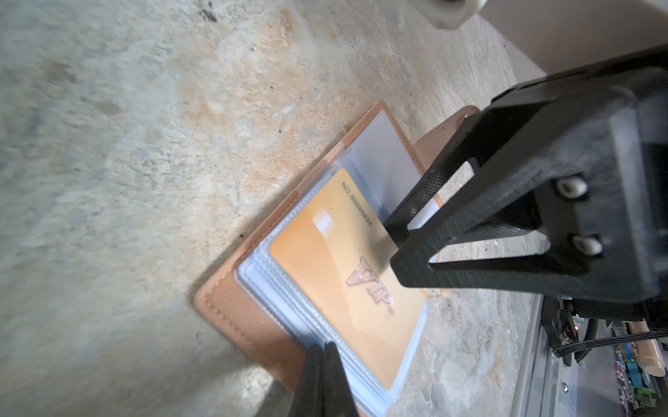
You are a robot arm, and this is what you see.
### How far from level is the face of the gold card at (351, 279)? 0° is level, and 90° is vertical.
3 deg.

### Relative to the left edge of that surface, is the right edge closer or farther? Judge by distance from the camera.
Farther.

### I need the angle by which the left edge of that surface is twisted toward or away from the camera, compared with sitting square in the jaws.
Toward by 33 deg.

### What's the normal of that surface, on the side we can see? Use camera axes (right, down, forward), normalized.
(0.59, -0.26, -0.76)

